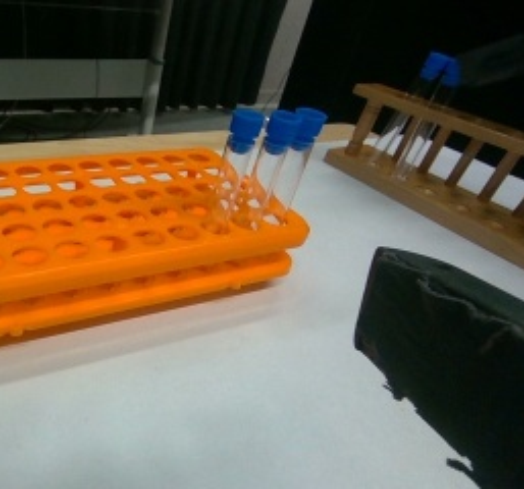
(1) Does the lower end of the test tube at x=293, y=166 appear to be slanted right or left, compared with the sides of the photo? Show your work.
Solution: Ends: lower x=272, y=219; upper x=316, y=109
Result: left
